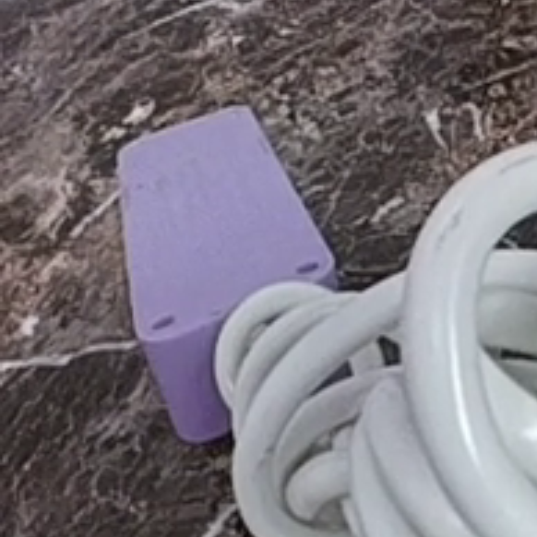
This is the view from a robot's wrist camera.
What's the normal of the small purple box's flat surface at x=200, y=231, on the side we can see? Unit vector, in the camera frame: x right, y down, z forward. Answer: x=-0.23, y=-0.85, z=-0.47
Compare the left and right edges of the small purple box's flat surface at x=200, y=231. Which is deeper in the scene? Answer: the left edge
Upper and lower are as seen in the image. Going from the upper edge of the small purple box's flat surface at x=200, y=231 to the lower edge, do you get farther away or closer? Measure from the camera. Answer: closer
